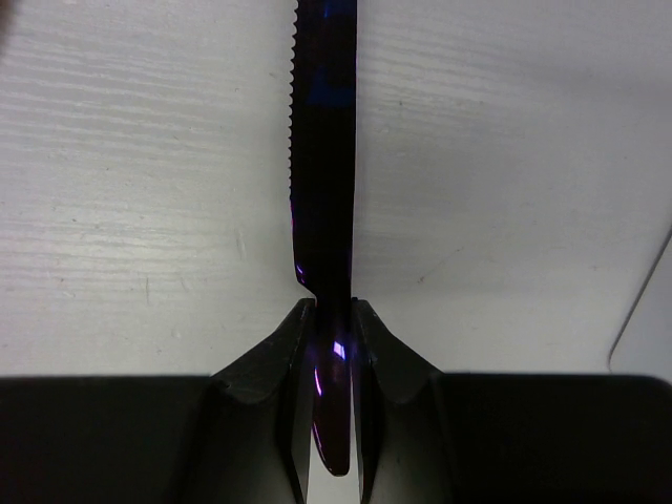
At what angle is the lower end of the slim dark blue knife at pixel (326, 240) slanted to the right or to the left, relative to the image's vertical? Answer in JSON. {"direction": "right", "degrees": 3}
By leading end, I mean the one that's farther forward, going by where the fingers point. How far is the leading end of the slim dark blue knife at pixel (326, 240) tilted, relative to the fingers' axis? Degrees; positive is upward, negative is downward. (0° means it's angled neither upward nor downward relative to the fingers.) 58
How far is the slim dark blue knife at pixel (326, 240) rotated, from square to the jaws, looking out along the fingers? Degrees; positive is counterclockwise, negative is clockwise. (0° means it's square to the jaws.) 2
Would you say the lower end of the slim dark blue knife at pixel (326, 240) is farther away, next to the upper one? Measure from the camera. yes
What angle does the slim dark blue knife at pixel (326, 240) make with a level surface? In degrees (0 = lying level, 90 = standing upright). 9 degrees
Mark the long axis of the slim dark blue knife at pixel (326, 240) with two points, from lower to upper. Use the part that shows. (336, 475) and (315, 0)
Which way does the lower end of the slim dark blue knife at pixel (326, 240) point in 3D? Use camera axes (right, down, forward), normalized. x=0.04, y=0.96, z=0.29
